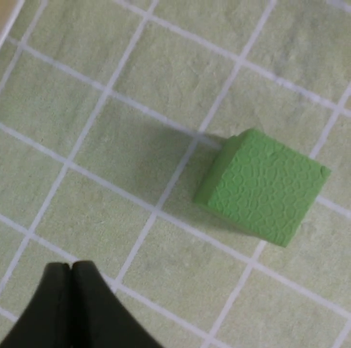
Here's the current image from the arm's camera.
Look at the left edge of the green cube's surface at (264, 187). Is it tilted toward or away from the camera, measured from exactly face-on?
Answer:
Toward.
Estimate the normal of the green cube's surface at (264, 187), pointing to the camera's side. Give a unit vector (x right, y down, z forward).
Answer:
x=0.13, y=-0.05, z=-0.99
